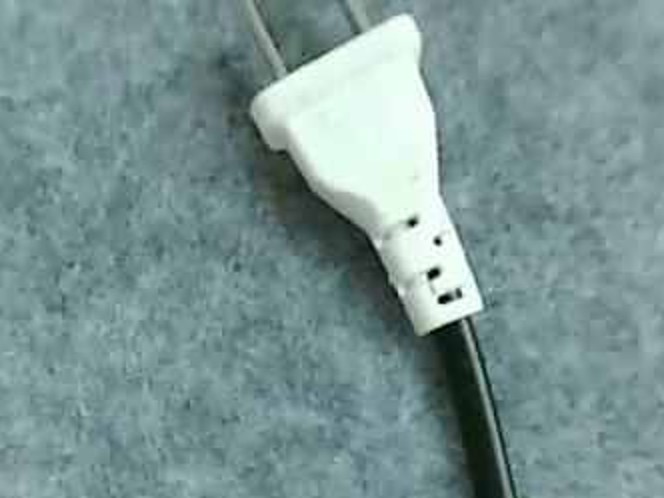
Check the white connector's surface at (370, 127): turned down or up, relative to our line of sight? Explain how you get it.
Normal (right, down, forward): [-0.08, -0.20, -0.98]
Result: up
